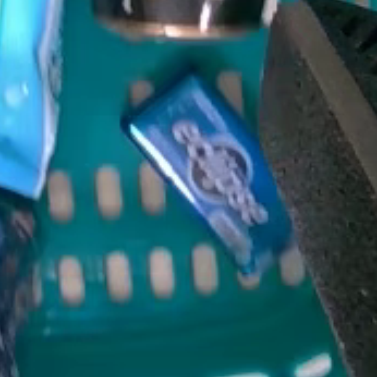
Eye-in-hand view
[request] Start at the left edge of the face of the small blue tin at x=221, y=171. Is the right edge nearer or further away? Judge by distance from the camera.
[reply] Further away
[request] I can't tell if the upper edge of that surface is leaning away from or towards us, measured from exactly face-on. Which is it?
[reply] Towards
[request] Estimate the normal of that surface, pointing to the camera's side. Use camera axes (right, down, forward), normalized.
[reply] [0.11, 0.32, -0.94]
